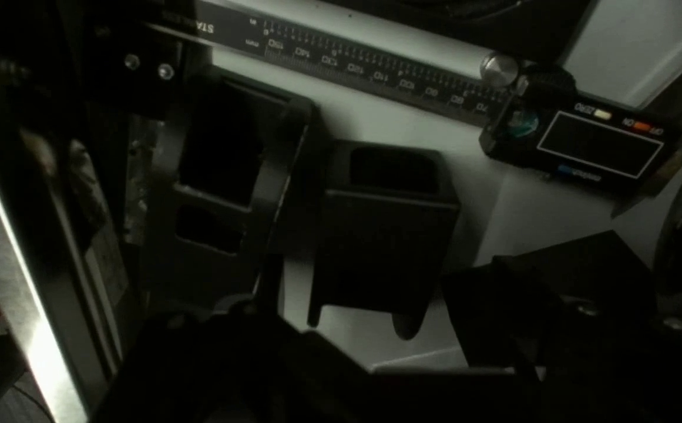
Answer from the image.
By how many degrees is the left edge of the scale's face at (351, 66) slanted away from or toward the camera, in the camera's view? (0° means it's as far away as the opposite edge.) 0 deg.
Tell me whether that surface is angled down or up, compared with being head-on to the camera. Down.
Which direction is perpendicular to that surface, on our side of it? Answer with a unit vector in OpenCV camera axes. [-0.02, 0.51, -0.86]
